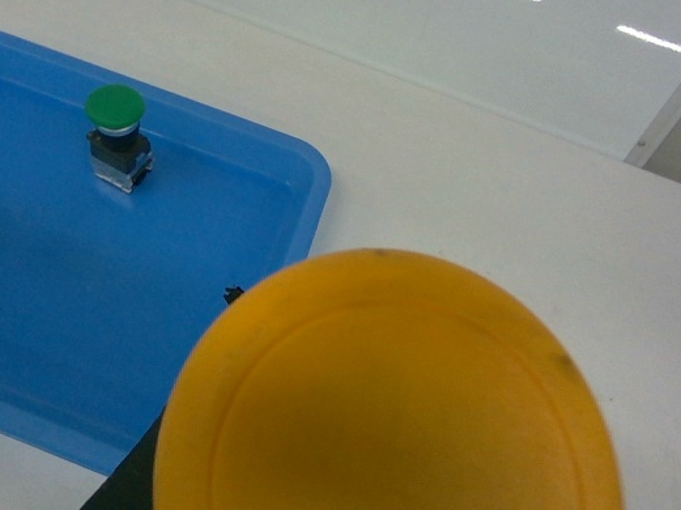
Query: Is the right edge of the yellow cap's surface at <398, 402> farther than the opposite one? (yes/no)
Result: Yes
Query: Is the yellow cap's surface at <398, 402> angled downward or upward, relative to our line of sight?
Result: Up
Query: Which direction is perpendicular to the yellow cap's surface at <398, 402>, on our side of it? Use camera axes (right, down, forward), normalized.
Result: [0.07, -0.41, -0.91]
